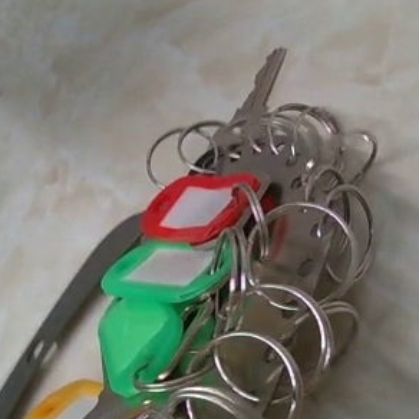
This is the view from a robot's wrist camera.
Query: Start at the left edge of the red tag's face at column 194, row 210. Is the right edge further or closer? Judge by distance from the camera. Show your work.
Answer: Normal (right, down, forward): (-0.55, -0.67, -0.50)
Result: closer
